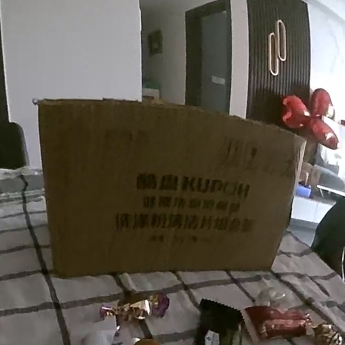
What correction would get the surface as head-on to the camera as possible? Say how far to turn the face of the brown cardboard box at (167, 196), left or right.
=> Turn it 21° left
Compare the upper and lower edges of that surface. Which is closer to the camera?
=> The upper edge
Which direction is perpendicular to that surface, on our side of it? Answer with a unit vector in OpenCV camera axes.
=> [0.35, 0.29, -0.89]
